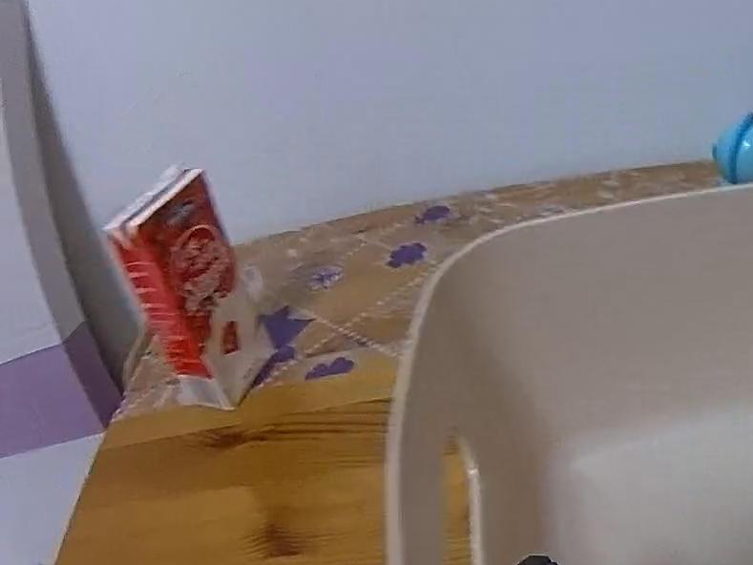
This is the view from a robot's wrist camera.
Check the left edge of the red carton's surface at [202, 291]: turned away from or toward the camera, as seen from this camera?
Toward the camera
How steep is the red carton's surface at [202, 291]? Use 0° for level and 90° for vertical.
89 degrees
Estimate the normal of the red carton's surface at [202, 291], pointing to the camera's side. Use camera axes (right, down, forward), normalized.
(0.82, 0.05, -0.56)
